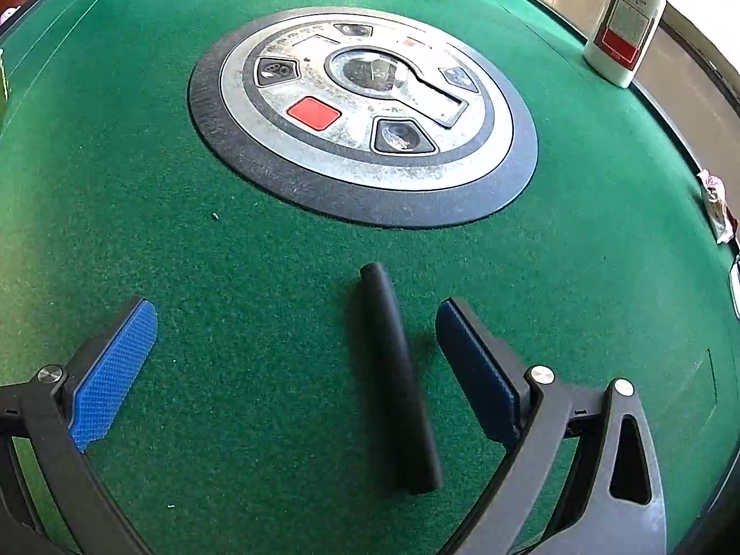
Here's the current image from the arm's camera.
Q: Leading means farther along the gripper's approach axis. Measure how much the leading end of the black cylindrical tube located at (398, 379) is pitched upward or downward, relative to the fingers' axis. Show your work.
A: Ends: upper (369, 263); lower (421, 494)
Axis, lower to upper (right, down, forward): (-0.25, -0.90, 0.35)
Fingers: (-0.22, -0.45, 0.86)
Result: Upward by 40 degrees.
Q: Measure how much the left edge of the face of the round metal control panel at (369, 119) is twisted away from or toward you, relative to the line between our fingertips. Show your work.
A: Normal (right, down, forward): (0.20, -0.40, -0.89)
Line between the fingertips: (0.97, -0.02, 0.24)
Result: 0 degrees.
